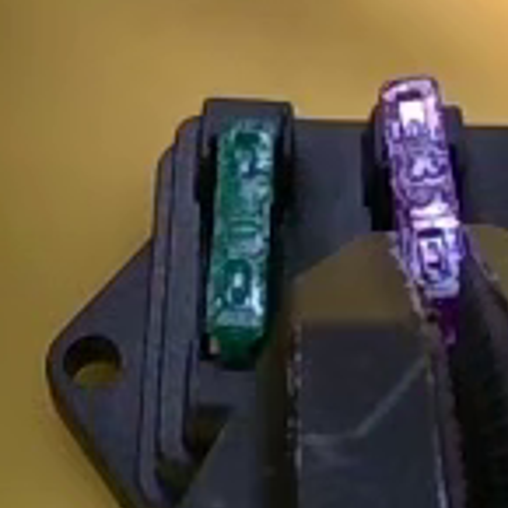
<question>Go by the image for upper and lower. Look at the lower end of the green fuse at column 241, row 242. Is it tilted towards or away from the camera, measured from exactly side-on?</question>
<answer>Towards the camera</answer>
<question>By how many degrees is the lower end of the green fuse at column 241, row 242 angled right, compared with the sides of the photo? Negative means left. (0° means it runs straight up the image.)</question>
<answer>-3</answer>
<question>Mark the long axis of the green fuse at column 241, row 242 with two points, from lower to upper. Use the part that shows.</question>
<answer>column 234, row 366 and column 247, row 119</answer>
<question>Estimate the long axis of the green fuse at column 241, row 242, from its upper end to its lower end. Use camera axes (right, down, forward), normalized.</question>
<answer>x=-0.04, y=0.84, z=-0.54</answer>
